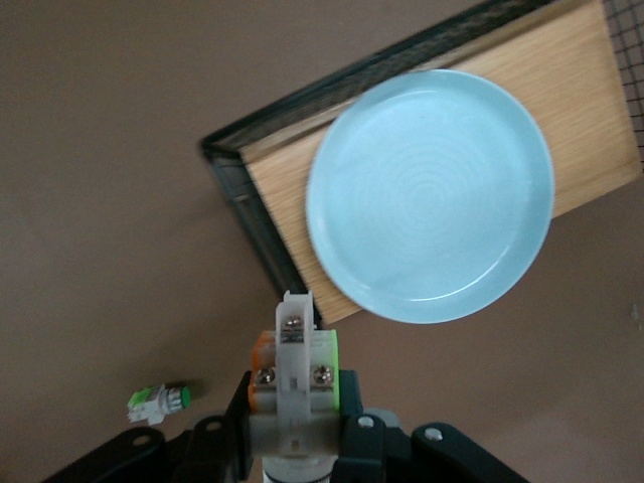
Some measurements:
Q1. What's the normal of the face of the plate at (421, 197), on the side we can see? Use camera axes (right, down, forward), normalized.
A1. x=0.09, y=0.24, z=-0.97

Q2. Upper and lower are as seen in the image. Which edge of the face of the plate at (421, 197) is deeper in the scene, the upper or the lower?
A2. lower

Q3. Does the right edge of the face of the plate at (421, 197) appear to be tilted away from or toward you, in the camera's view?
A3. away

